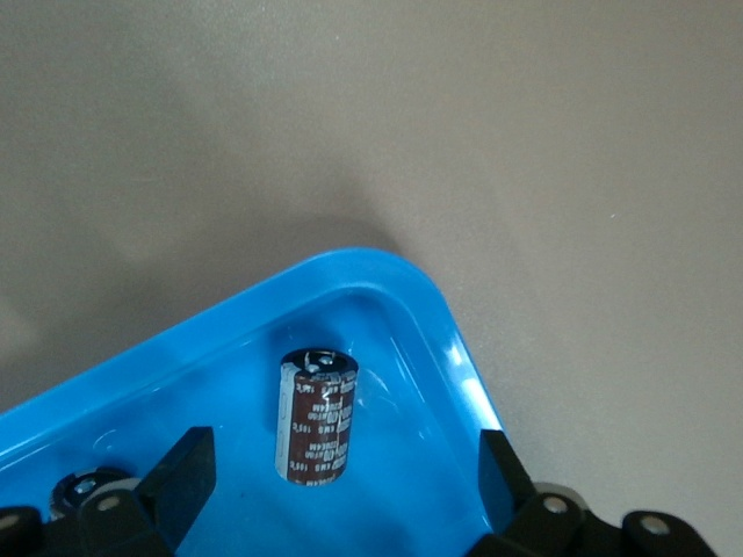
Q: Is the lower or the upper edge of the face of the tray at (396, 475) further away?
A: Lower.
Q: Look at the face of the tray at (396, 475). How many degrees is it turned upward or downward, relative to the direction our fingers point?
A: Down by 9 deg.
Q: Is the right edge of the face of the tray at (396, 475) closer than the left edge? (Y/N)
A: N
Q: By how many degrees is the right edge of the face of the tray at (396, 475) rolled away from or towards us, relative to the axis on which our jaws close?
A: Away by 7 deg.
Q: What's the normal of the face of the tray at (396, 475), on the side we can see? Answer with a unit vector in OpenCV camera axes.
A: (0.12, 0.23, -0.97)
